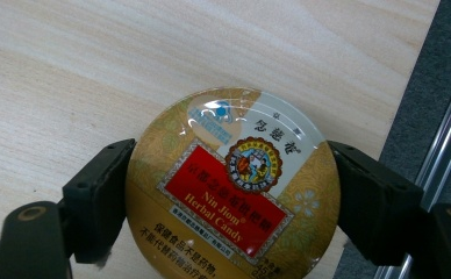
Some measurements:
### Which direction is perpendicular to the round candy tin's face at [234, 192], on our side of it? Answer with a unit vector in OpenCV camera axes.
(0.08, 0.00, -1.00)

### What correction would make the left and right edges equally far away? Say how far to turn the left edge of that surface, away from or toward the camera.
Turn it away from the camera by 7 degrees.

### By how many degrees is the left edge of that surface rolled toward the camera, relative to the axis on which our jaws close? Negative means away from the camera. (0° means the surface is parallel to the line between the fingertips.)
0

